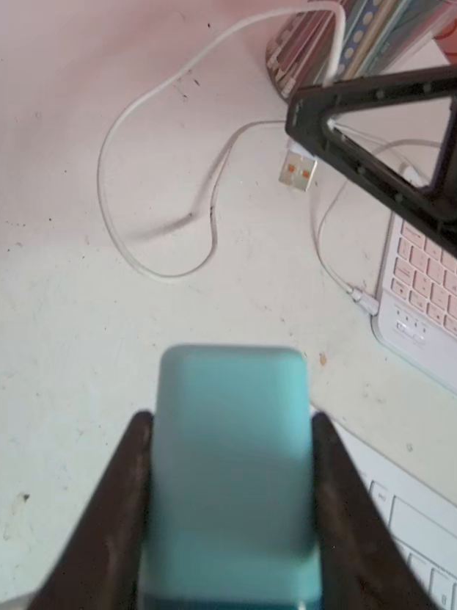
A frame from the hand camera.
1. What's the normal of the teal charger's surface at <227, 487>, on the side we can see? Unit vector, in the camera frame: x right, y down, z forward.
[0.02, -0.23, -0.97]
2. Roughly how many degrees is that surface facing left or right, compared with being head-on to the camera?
1 degree right.
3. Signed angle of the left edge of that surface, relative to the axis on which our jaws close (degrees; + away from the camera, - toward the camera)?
-1
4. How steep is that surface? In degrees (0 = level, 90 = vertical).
24 degrees.
